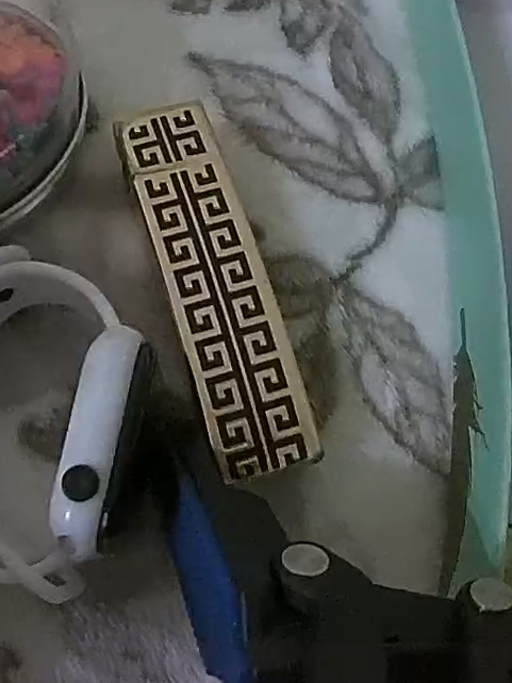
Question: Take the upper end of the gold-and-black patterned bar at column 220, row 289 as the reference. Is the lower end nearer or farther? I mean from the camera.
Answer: nearer

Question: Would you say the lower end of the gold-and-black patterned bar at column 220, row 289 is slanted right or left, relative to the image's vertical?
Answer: right

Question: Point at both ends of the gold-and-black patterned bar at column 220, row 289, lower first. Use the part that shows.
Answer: column 275, row 472 and column 154, row 109

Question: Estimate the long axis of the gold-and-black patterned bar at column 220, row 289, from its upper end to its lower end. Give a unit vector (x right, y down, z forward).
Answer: (0.31, 0.93, -0.19)

